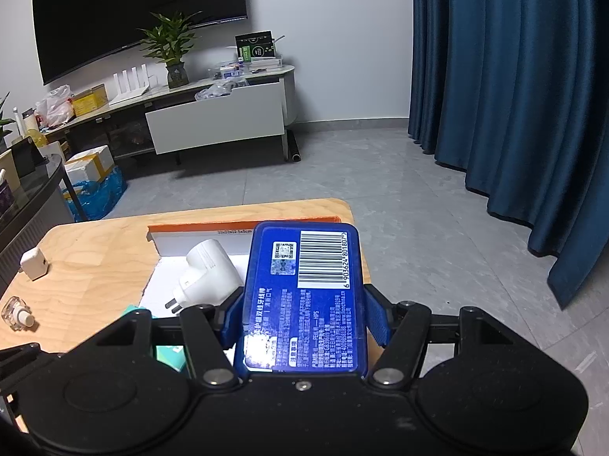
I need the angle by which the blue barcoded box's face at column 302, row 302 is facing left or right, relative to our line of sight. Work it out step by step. Normal (right, down, forward): (0.00, -0.66, -0.75)
Result: 0 deg.
